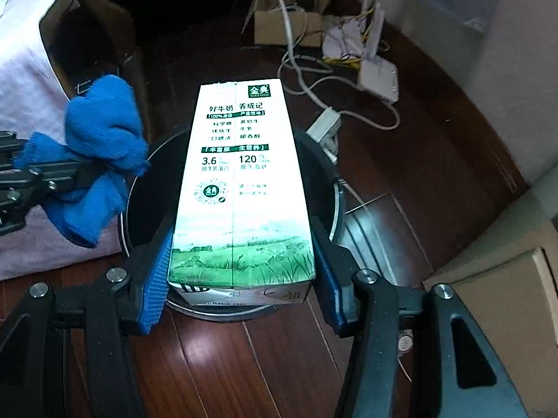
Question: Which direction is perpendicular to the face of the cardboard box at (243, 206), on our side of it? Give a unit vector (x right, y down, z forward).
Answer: x=0.03, y=-0.52, z=-0.85

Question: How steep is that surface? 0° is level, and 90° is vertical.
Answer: 11°

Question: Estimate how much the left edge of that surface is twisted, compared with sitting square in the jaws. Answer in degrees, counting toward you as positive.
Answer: -5

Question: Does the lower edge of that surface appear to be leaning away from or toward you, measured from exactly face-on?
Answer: toward me

